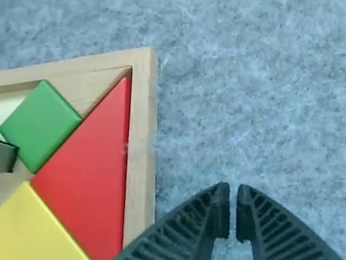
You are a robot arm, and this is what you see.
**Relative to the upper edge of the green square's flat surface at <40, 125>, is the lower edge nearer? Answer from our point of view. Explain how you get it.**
Normal (right, down, forward): x=-0.41, y=-0.24, z=-0.88
Result: yes

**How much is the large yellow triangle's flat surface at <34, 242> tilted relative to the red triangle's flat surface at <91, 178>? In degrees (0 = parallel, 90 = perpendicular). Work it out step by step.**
Normal (right, down, forward): x=-0.42, y=-0.24, z=-0.88
Other normal: x=-0.41, y=-0.25, z=-0.88
Result: 1°

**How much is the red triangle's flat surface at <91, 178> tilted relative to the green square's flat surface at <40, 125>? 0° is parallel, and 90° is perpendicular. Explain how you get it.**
Normal (right, down, forward): x=-0.41, y=-0.25, z=-0.88
Other normal: x=-0.41, y=-0.24, z=-0.88
Result: 1°

